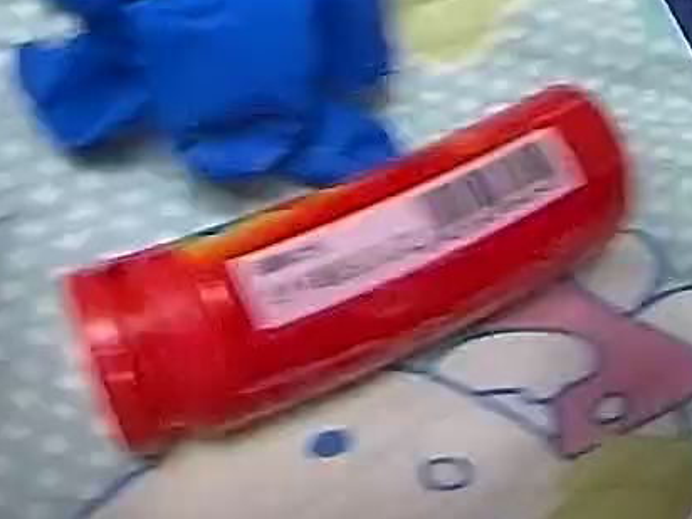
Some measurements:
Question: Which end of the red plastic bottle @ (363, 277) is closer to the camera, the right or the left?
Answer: the left end

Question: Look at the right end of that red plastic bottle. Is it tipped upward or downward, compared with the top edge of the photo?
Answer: upward

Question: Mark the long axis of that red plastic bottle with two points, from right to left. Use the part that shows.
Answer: (622, 134) and (87, 384)

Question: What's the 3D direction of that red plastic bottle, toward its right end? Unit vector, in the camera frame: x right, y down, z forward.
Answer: x=0.85, y=-0.41, z=0.32

